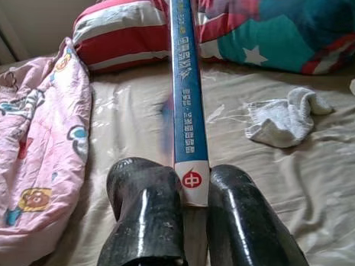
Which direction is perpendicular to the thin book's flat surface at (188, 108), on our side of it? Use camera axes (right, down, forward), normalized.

x=-0.14, y=-0.65, z=-0.75

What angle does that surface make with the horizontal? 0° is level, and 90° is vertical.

13°.

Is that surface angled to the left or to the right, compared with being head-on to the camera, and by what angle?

9° left.

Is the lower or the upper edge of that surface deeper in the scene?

Upper.

